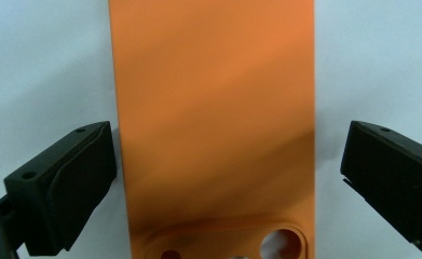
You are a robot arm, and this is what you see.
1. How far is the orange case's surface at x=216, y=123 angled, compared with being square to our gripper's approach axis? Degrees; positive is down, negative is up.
-11
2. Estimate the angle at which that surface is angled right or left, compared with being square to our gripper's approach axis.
right by 4 deg
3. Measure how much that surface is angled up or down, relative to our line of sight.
down by 5 deg
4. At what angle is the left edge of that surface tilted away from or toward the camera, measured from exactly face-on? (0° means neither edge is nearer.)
toward the camera by 5 deg
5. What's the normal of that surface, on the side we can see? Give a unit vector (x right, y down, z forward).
(0.06, 0.11, -0.99)
